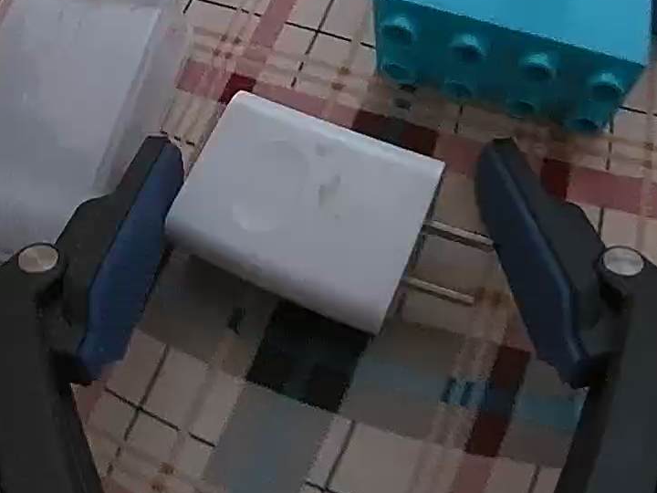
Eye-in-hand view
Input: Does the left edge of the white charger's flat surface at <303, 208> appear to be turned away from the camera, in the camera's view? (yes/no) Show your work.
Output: Normal (right, down, forward): [-0.10, -0.18, -0.98]
Result: Yes.
